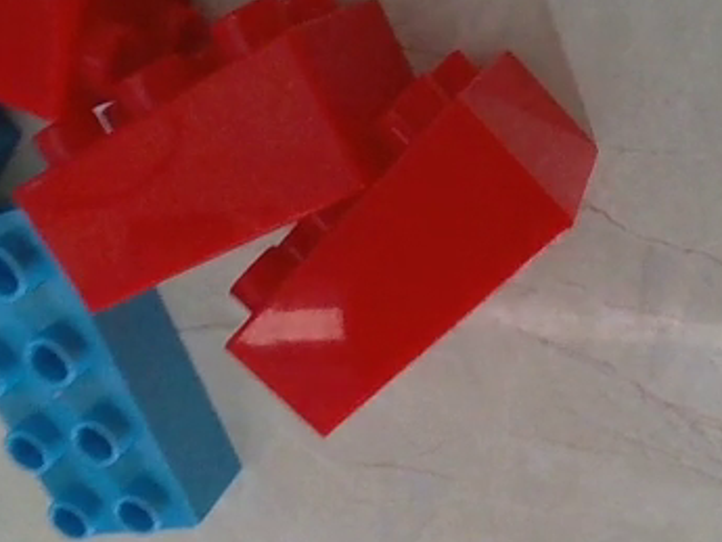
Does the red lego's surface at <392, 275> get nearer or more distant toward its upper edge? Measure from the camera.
nearer
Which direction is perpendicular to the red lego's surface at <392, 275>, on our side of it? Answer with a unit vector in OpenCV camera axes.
(-0.32, 0.38, -0.87)
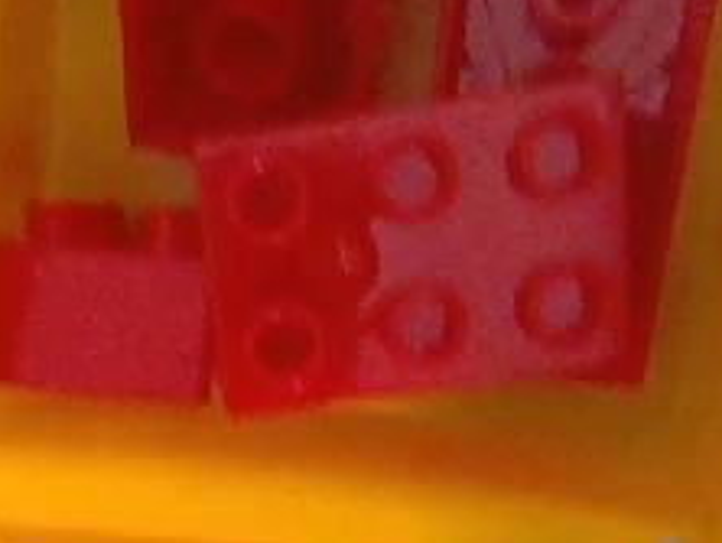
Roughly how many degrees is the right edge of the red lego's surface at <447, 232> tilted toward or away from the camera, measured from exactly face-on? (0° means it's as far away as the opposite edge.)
6 degrees away from the camera
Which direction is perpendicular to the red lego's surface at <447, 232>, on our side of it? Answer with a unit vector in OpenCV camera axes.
(0.04, -0.02, -1.00)
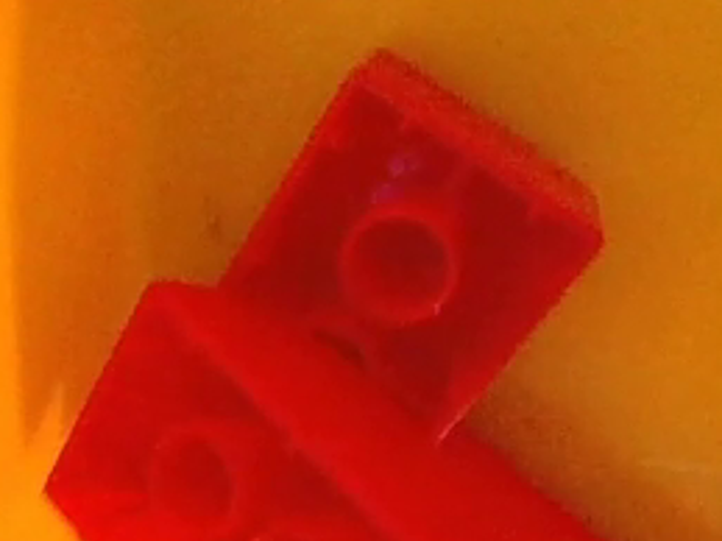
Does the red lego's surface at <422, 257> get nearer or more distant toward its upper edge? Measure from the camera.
nearer
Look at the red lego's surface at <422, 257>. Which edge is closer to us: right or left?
the right edge
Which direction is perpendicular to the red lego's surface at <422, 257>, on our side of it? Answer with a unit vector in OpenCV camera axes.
(-0.29, 0.21, -0.93)
